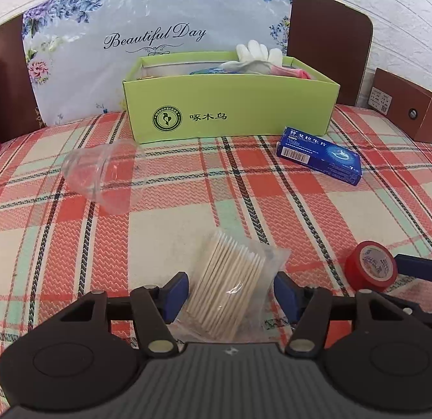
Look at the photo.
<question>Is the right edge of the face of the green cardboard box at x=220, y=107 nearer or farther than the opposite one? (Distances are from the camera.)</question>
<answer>Farther.</answer>
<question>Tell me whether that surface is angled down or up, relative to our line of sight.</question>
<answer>Down.</answer>
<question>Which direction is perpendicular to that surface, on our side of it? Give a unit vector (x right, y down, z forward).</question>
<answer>x=0.16, y=0.75, z=-0.64</answer>
